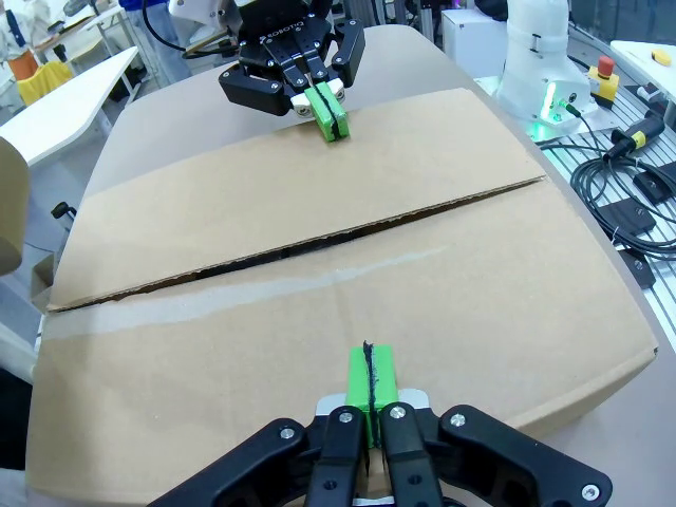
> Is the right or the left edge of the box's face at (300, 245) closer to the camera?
Right
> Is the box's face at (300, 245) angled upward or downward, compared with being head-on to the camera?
Up
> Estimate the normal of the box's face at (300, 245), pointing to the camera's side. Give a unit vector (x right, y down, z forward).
x=-0.16, y=-0.60, z=-0.79
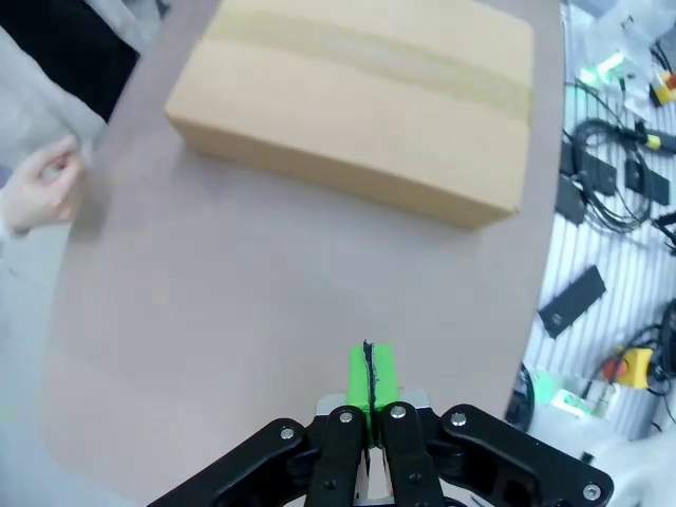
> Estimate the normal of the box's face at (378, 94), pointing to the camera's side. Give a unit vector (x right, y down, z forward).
x=0.05, y=-0.07, z=-1.00
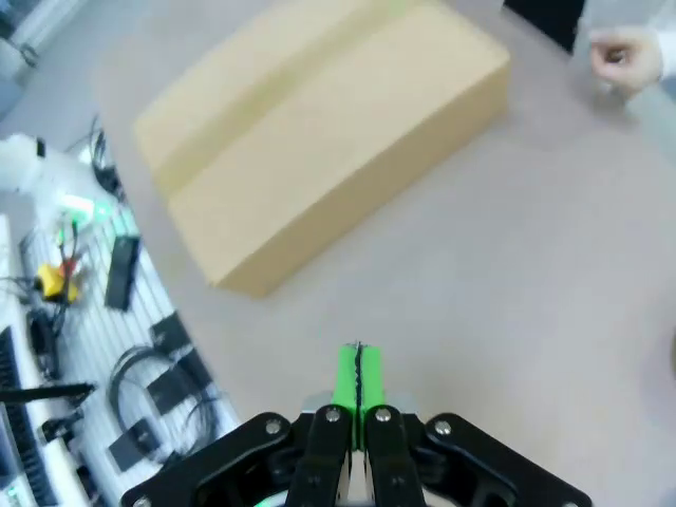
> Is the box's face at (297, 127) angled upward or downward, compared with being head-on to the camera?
Up
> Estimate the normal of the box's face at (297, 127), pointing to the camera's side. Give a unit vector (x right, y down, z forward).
x=-0.26, y=-0.21, z=-0.94
